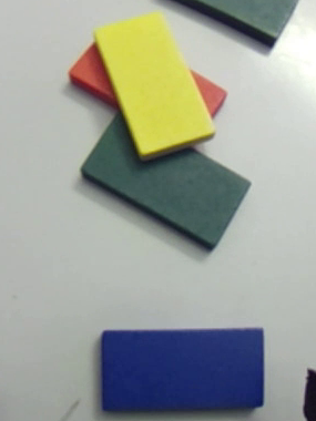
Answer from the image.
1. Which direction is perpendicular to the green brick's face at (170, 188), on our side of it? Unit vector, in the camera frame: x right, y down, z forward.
[0.05, -0.22, -0.97]
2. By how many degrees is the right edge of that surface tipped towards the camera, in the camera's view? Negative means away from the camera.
-4
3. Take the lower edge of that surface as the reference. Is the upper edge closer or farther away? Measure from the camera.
farther away
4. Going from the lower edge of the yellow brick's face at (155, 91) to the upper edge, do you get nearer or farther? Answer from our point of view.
farther
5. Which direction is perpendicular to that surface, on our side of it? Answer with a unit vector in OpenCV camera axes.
[0.04, -0.23, -0.97]
